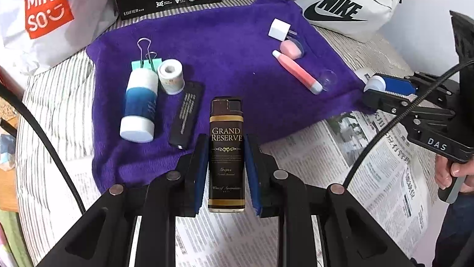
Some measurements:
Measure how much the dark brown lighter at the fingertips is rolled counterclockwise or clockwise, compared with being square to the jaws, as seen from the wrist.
2 deg CW
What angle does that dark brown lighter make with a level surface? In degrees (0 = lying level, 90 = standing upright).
8 deg
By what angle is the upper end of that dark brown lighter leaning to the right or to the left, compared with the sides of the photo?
2 deg right
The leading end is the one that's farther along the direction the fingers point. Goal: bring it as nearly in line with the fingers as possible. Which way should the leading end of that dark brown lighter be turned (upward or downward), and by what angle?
Turn it 48 deg down
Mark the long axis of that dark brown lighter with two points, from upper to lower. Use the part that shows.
(x=228, y=97) and (x=224, y=212)
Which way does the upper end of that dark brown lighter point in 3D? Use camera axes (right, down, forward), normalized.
[0.01, -0.97, 0.24]
